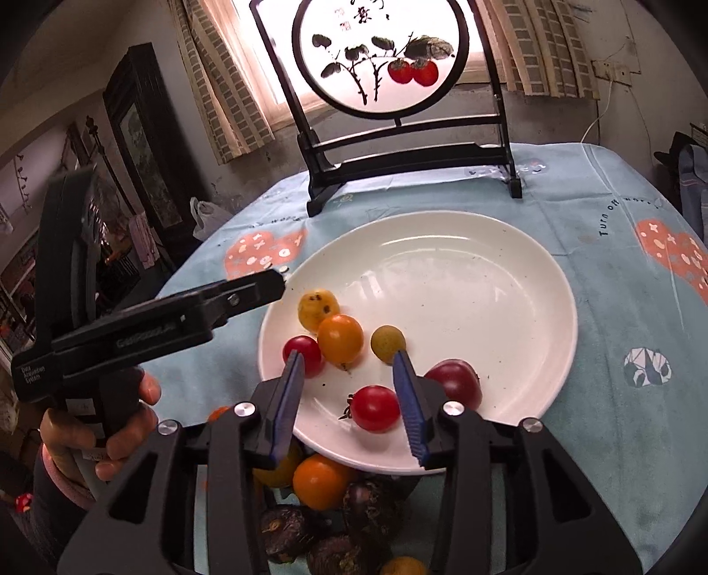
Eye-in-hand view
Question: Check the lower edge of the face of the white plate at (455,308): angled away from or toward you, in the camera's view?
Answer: toward

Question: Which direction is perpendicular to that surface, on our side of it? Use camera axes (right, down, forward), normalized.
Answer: (-0.33, -0.69, -0.64)

